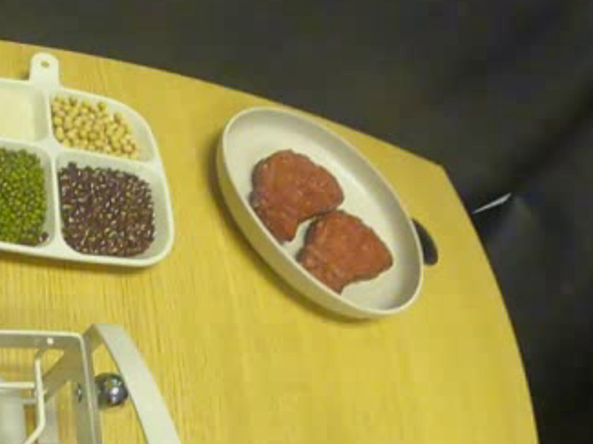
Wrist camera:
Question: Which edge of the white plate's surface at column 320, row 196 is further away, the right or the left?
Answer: right

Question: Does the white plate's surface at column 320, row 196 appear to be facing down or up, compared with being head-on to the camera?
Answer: up

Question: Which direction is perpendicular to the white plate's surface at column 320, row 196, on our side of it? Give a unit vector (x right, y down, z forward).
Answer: (0.61, -0.55, -0.58)

